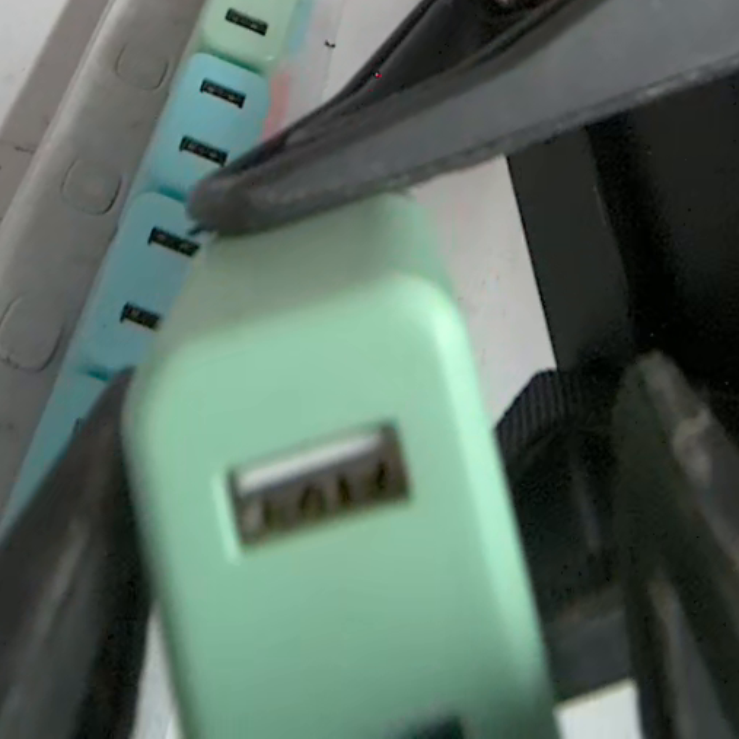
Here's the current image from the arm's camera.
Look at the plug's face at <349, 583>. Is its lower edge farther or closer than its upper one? farther
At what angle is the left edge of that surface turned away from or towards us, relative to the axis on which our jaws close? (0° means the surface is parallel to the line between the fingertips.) 0°
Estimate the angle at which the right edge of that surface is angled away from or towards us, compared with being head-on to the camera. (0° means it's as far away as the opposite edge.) 1° towards
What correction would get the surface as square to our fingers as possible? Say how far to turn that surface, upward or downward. turn it 36° down
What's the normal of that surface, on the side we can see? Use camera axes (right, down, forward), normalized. x=0.00, y=0.29, z=-0.96
